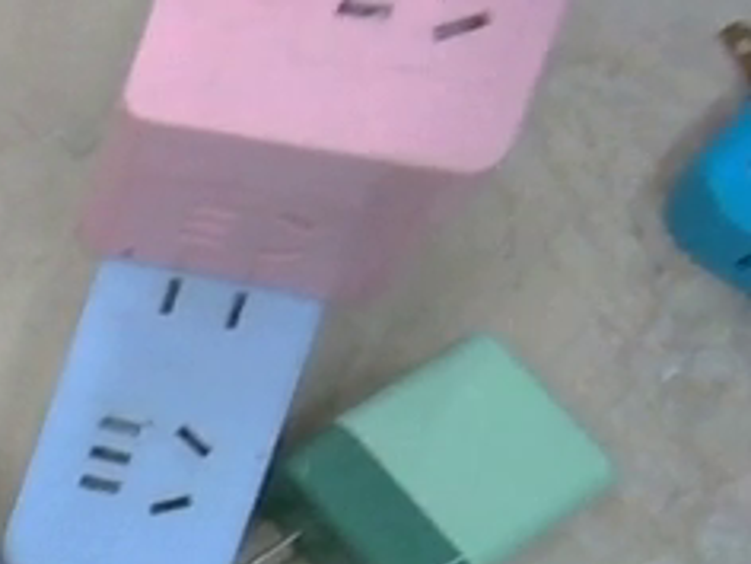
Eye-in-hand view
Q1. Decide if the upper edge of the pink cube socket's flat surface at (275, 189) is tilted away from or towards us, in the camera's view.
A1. Towards us

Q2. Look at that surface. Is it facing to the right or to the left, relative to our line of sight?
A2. To the left

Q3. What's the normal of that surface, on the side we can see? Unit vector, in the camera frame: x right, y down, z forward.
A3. (-0.22, 0.89, -0.41)

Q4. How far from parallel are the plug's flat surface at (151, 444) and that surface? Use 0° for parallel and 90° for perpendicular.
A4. 90°

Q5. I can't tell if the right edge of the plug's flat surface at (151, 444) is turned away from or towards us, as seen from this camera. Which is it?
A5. Away from us

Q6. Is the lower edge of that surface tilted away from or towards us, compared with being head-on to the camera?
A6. Towards us

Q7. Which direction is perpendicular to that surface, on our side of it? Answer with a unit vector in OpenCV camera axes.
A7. (0.27, -0.34, -0.90)

